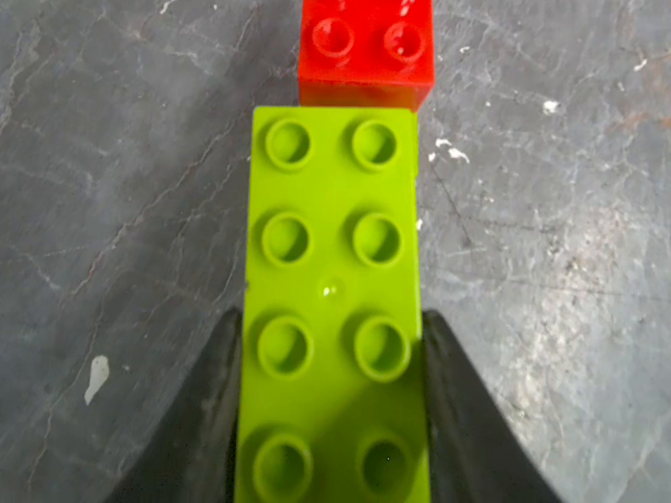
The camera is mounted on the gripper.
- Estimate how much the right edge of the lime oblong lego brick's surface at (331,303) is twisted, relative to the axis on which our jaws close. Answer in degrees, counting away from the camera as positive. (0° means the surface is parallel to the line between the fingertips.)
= 2
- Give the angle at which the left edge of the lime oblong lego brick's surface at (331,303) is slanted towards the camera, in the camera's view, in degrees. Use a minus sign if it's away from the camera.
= 2
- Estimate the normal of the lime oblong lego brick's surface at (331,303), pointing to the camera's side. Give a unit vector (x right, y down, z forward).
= [0.04, -0.01, -1.00]
